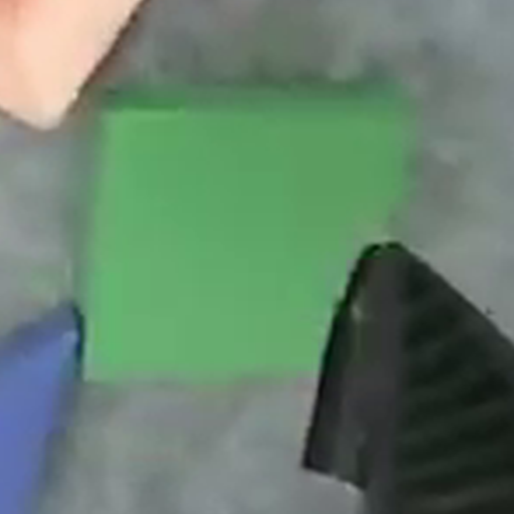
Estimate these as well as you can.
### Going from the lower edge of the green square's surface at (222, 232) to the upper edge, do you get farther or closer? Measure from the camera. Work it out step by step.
Normal (right, down, forward): x=0.23, y=0.50, z=-0.84
Result: closer

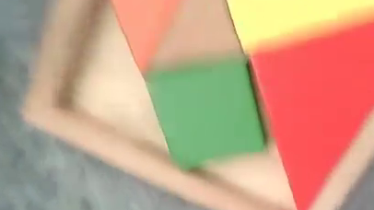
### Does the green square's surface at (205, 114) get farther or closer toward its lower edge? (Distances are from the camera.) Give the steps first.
Normal (right, down, forward): x=-0.27, y=0.20, z=-0.94
Result: farther

